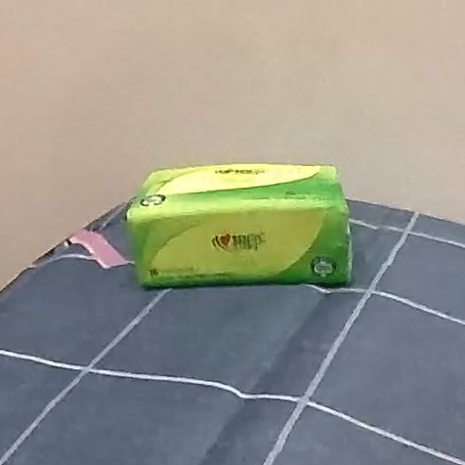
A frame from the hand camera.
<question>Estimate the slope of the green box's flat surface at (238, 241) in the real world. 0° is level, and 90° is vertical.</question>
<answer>88°</answer>
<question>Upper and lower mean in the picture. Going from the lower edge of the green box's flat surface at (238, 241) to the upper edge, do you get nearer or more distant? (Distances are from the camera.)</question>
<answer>nearer</answer>
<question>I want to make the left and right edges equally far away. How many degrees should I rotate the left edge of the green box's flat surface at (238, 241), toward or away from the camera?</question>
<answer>turn it toward the camera by 4°</answer>
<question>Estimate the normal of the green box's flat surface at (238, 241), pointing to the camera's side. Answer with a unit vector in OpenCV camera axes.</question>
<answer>(-0.07, 0.36, -0.93)</answer>
